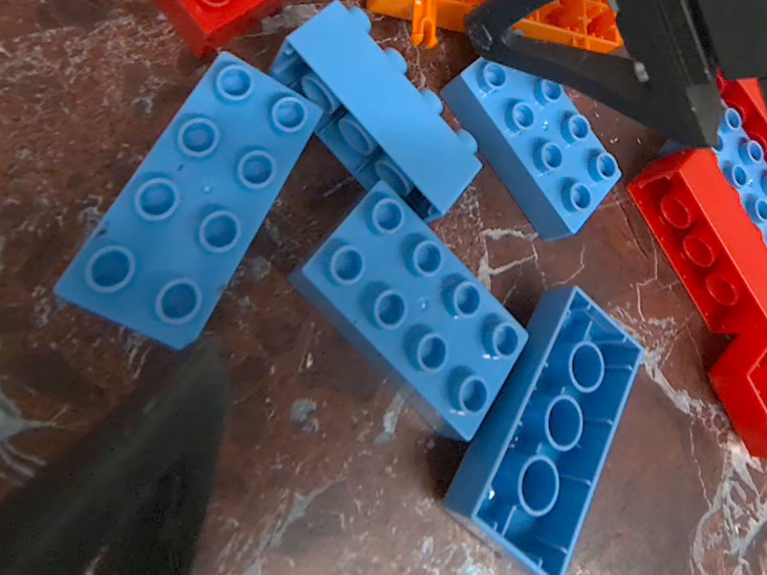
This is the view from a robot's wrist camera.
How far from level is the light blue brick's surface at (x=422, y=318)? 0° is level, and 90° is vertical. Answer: 2 degrees
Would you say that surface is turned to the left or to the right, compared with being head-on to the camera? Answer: to the right
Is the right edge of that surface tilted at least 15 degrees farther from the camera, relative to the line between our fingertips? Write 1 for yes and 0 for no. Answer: 1
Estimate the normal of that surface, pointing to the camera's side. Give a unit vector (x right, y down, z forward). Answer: x=0.34, y=-0.08, z=-0.94
